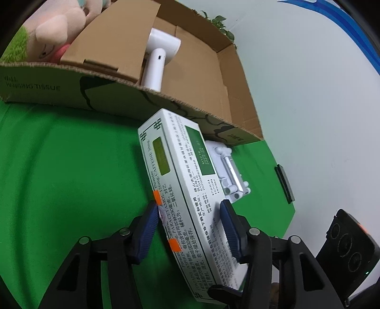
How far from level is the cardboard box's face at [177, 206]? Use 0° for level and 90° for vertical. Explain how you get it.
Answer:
Normal (right, down, forward): (-0.50, -0.08, -0.86)
Up: (0.63, -0.46, -0.62)
Result: 75°
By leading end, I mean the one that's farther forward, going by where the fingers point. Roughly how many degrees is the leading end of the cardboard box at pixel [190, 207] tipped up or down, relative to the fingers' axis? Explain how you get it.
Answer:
Ends: upper [164, 108]; lower [220, 302]
Axis, lower to upper (right, down, forward): (-0.27, -0.92, 0.29)
Fingers: (-0.02, -0.22, 0.98)
Result: 60° up
